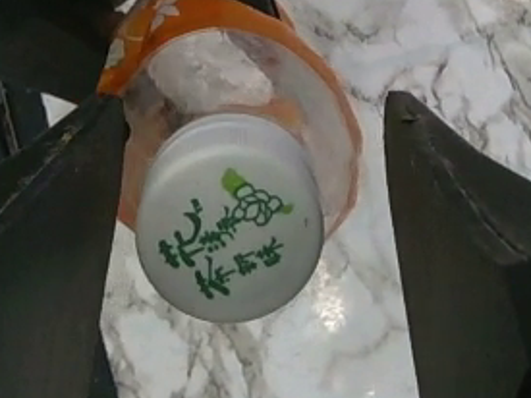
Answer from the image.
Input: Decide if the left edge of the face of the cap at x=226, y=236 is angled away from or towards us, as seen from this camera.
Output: away
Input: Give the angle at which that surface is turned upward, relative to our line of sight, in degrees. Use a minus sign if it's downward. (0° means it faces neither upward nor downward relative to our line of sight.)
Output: -17
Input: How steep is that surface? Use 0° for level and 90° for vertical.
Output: 7 degrees
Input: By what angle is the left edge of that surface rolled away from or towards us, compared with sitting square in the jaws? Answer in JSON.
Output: {"direction": "away", "degrees": 9}
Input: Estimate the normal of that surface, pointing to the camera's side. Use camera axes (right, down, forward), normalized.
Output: [-0.18, 0.24, -0.95]
